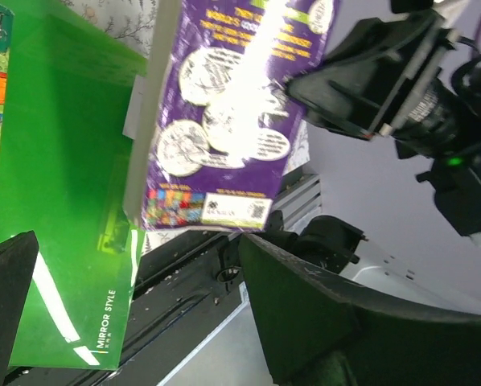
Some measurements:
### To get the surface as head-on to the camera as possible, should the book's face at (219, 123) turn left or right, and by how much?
turn it 30 degrees left

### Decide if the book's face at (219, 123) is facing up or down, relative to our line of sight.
down

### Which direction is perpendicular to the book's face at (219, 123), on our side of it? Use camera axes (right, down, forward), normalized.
[0.54, 0.30, -0.78]

